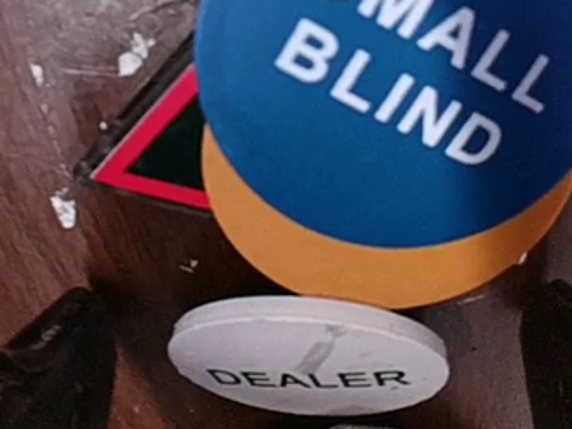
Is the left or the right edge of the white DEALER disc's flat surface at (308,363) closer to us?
the right edge
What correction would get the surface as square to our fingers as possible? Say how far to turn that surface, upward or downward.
turn it 6° upward
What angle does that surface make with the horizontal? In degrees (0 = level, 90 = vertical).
14°
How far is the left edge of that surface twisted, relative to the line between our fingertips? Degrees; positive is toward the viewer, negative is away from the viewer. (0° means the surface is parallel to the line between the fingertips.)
-5
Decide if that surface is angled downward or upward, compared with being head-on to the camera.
downward
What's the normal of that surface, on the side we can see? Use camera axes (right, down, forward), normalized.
(-0.11, 0.76, -0.64)
